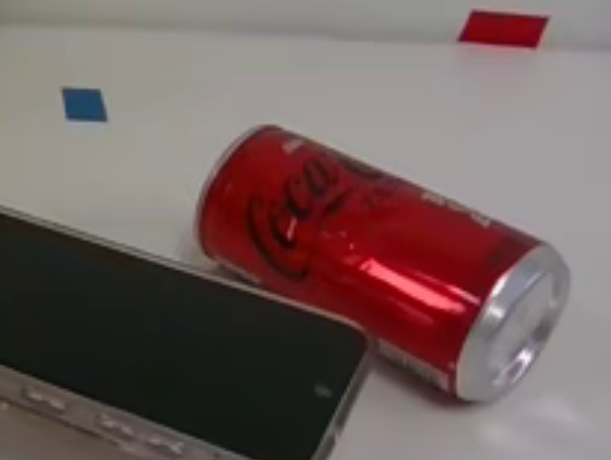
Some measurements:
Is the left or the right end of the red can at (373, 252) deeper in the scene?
Left.
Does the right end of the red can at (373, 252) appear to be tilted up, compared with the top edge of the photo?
No.
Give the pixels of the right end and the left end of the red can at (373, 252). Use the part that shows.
(539, 353) and (221, 160)
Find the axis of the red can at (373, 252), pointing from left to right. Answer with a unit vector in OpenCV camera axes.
[0.76, 0.49, -0.43]
